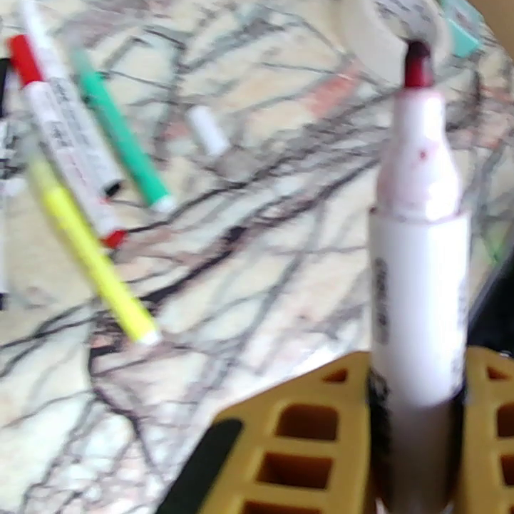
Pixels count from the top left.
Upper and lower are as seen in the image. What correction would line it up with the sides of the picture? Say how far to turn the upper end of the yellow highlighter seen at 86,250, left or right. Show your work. Ends: upper 31,150; lower 153,344
Result: Turn it 32° right
